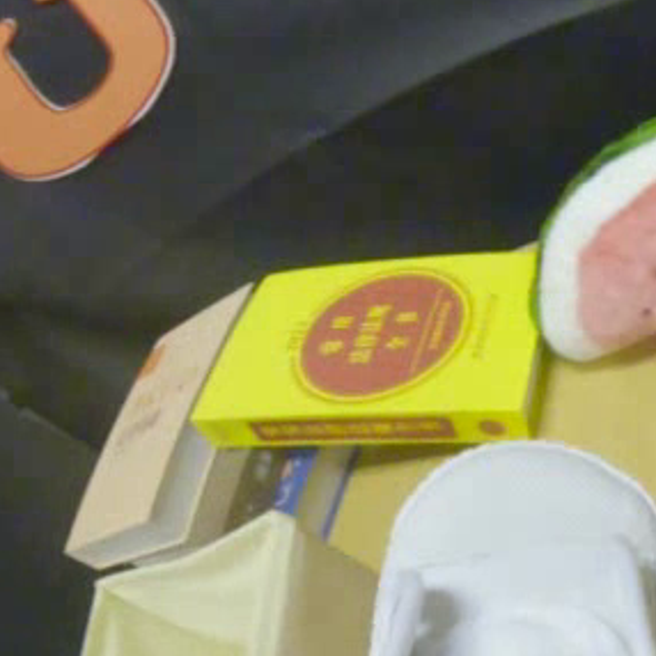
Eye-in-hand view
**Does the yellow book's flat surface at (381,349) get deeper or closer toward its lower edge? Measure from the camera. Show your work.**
Normal (right, down, forward): (-0.37, -0.68, -0.63)
Result: closer

